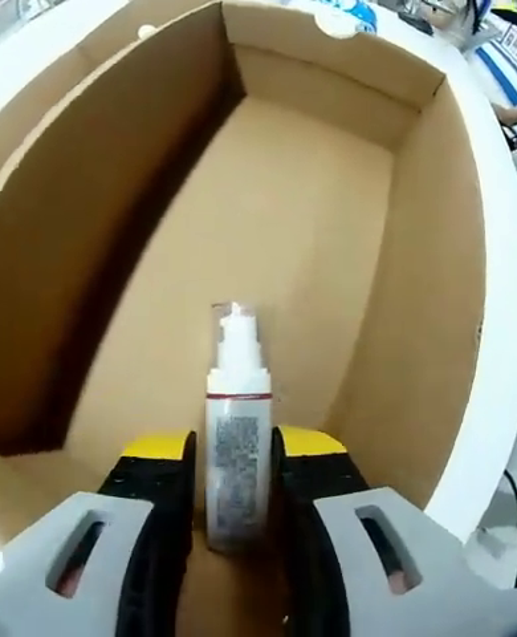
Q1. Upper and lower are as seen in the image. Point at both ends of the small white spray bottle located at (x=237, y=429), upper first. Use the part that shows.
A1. (x=236, y=303) and (x=237, y=551)

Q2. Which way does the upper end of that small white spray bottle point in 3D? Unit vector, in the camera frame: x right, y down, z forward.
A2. [-0.05, -0.91, 0.42]

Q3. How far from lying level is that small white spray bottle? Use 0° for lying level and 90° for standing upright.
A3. 16 degrees

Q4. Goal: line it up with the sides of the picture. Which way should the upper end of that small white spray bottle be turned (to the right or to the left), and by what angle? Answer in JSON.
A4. {"turn": "none", "degrees": 0}

